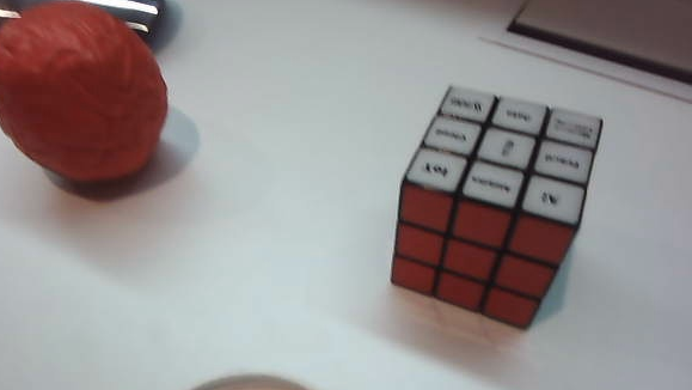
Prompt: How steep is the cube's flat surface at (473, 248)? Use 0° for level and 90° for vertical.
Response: 89°.

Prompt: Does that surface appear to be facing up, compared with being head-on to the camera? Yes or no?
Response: No.

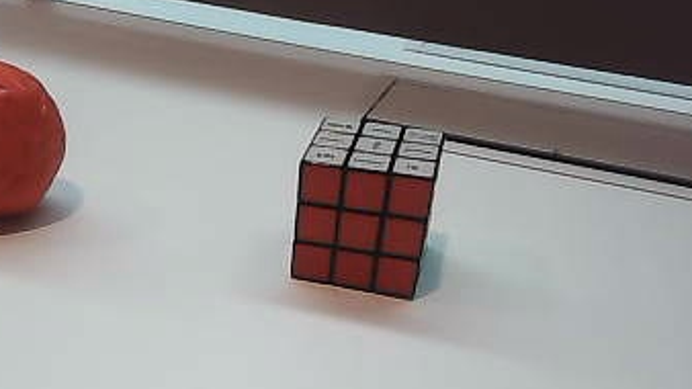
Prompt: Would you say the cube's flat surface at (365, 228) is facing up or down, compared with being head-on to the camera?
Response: Down.

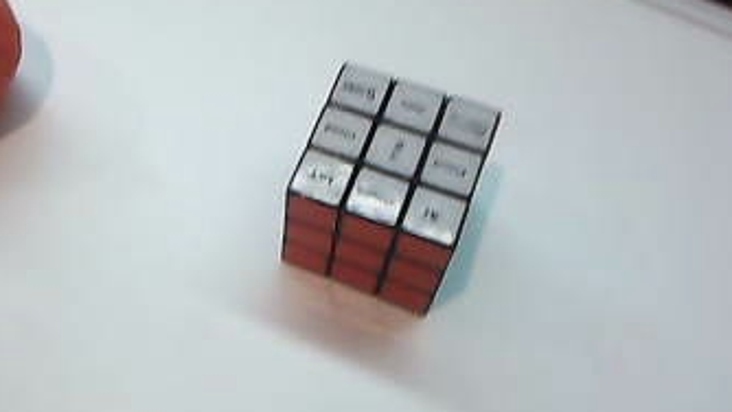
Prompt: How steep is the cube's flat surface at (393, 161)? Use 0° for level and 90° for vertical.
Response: 1°.

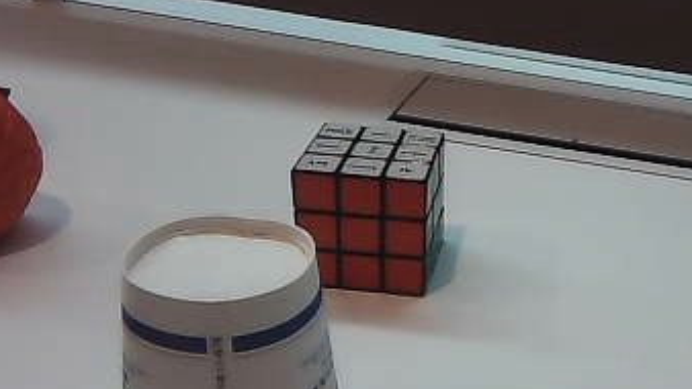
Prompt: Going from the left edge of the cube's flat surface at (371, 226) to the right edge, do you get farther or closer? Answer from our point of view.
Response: Closer.

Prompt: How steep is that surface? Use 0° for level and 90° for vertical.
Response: 89°.

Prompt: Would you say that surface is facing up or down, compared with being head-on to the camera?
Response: Down.

